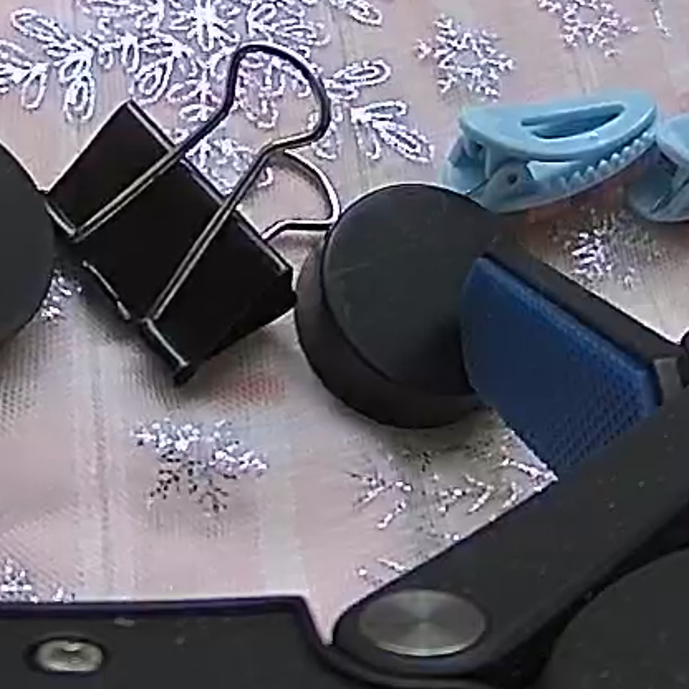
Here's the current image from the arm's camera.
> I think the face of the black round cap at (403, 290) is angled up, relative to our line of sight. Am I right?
Yes.
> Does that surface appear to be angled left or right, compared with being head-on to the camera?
Right.
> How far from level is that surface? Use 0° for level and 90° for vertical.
1°.
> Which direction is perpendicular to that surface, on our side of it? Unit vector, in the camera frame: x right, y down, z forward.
[0.30, -0.43, -0.85]
